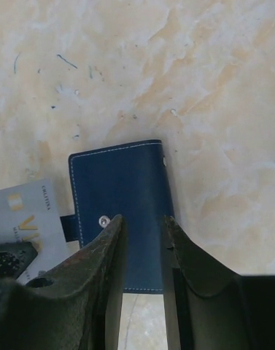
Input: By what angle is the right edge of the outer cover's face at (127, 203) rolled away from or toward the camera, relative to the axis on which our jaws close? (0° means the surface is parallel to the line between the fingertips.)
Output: toward by 24°
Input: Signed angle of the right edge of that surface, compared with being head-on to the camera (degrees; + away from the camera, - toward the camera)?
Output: -28
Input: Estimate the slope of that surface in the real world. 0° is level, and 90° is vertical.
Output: 2°
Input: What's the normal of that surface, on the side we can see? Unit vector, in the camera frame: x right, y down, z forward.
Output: [-0.44, 0.05, -0.90]
